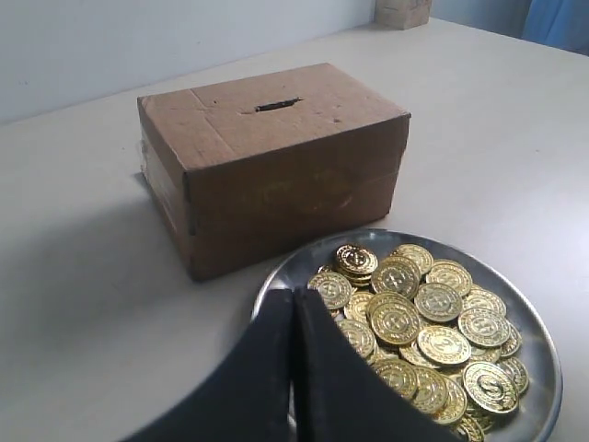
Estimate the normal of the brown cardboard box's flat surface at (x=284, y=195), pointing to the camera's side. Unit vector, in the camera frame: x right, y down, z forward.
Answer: [0.50, 0.56, -0.66]
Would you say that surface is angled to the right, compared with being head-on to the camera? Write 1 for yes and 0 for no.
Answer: 1
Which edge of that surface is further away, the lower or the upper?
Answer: the lower edge
